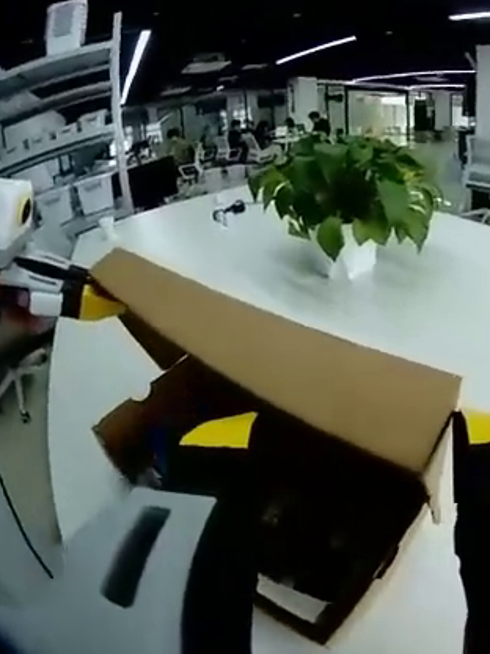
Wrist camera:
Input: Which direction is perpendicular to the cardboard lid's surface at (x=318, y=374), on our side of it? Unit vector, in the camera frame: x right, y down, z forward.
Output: [-0.40, -0.66, -0.63]
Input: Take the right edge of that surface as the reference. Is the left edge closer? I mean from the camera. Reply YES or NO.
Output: NO
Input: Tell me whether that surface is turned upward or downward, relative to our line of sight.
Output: up
